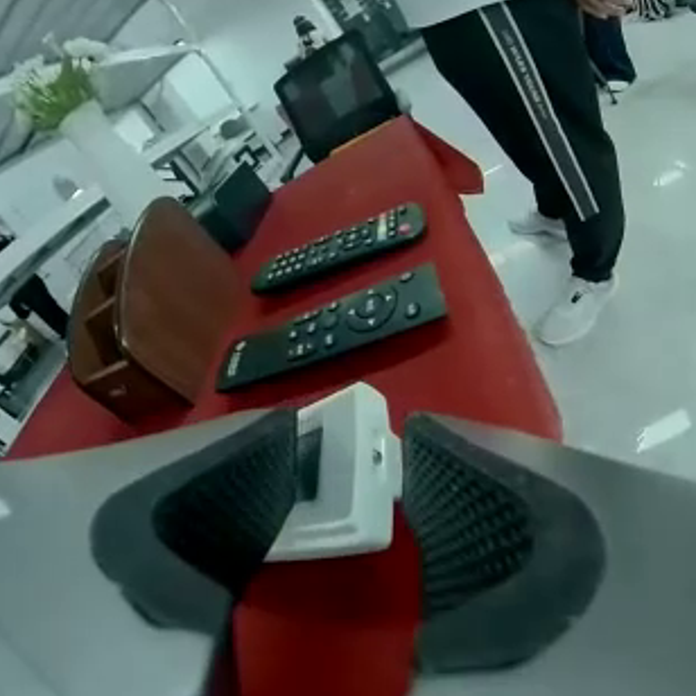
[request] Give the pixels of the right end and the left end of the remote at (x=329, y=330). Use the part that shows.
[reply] (x=442, y=286) and (x=211, y=372)
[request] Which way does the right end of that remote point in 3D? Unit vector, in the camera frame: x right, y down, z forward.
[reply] (0.86, -0.29, -0.43)
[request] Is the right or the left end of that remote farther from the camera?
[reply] The left end.
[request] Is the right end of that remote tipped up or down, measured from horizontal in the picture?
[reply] Up.
